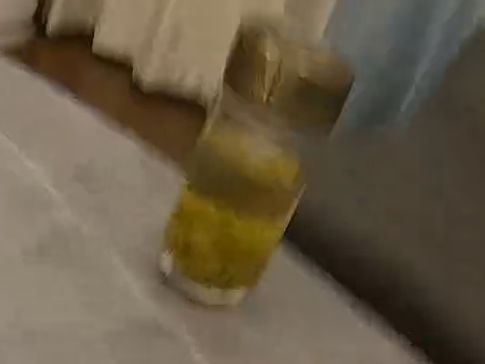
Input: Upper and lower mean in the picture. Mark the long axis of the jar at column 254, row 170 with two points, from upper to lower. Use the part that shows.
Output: column 310, row 39 and column 193, row 299
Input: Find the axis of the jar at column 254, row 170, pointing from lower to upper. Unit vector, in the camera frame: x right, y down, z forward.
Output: [0.41, -0.86, -0.30]
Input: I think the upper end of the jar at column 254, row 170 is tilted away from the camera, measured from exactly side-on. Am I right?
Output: no
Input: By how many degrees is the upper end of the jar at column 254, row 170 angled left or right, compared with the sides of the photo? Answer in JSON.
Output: {"direction": "right", "degrees": 24}
